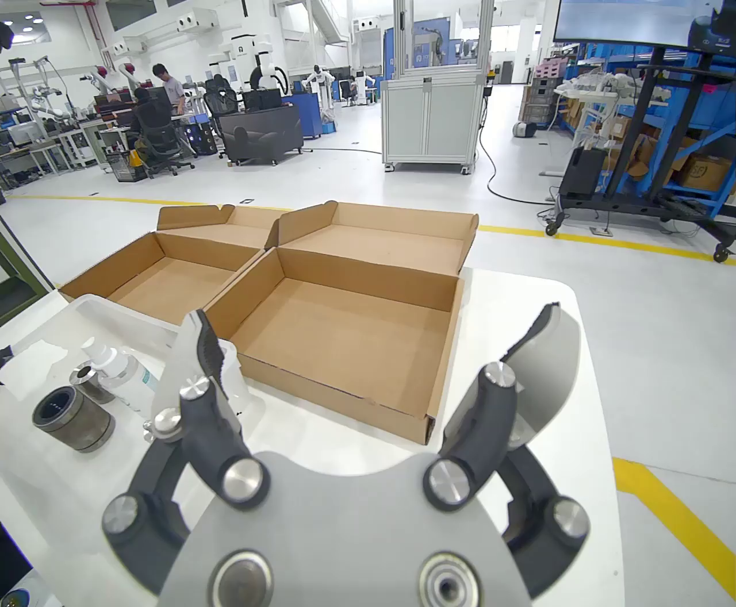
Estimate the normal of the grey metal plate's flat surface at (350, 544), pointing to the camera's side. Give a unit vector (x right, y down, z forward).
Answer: x=0.03, y=-0.83, z=-0.56
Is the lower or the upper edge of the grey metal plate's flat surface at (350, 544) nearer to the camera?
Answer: the lower edge
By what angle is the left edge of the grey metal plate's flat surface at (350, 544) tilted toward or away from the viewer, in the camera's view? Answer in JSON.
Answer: {"direction": "none", "degrees": 0}
